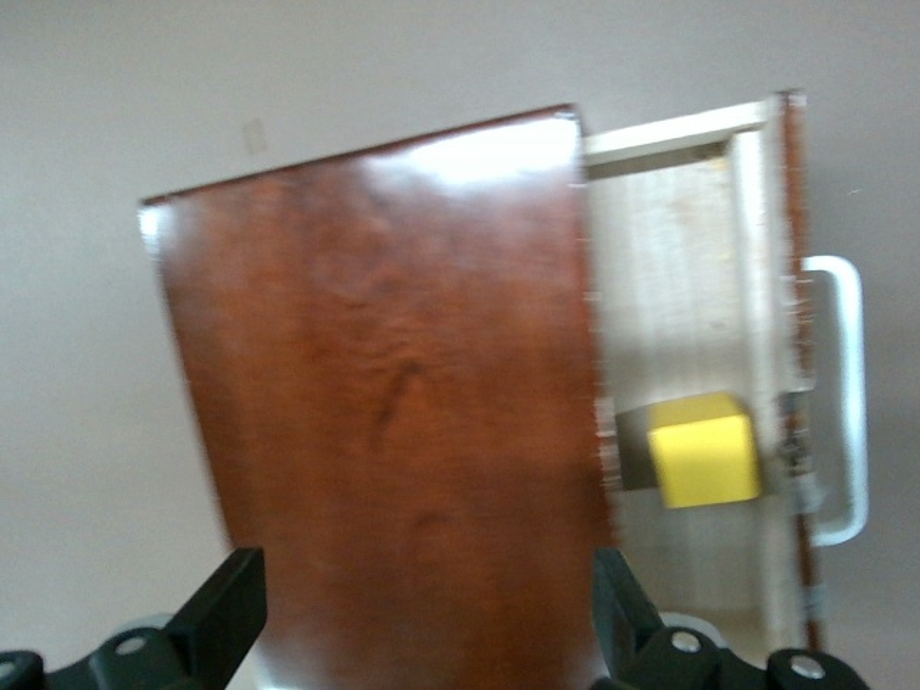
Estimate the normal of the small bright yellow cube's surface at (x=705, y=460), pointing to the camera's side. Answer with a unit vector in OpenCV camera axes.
(-0.35, 0.21, -0.91)

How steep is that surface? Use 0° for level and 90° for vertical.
4 deg.

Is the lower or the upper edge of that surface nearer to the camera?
Upper.

